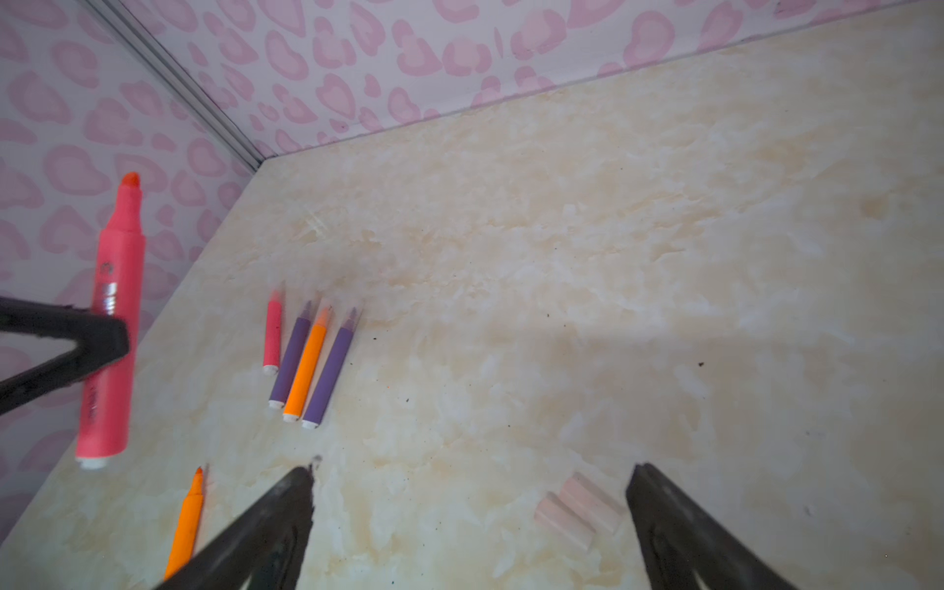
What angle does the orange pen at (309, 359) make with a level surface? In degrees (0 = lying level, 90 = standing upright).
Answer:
1°
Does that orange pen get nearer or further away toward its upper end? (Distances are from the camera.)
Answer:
Further away
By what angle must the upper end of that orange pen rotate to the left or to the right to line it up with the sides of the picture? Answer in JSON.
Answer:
{"turn": "left", "degrees": 18}
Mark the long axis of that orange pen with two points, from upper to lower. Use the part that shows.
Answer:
(327, 303) and (289, 421)
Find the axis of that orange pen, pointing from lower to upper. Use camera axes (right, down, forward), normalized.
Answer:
(0.06, -0.84, 0.54)
